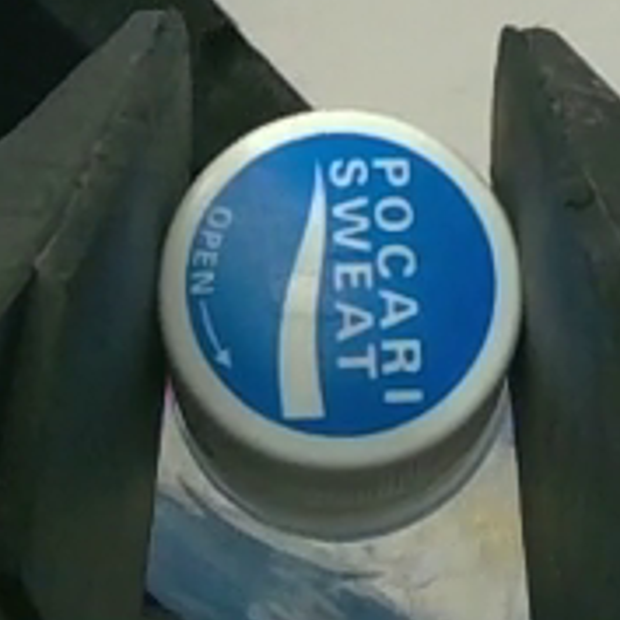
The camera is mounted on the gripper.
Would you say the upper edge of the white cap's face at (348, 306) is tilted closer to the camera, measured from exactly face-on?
No.
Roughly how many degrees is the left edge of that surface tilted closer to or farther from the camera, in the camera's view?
3 degrees closer to the camera.
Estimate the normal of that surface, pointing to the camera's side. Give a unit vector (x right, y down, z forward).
x=0.03, y=-0.25, z=-0.97
